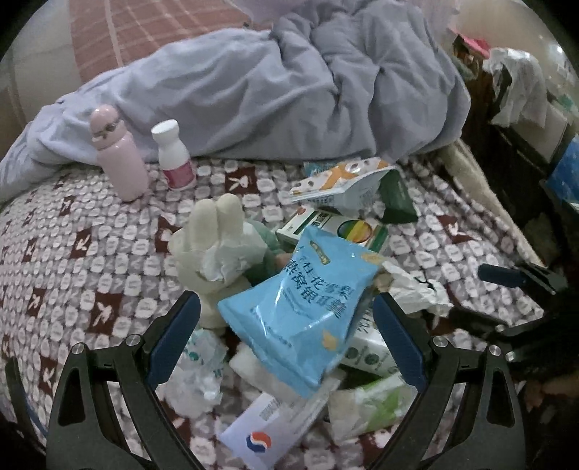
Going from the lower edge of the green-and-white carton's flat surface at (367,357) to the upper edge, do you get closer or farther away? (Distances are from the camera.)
Closer.
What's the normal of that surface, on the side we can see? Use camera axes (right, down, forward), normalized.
(-0.30, 0.14, -0.94)
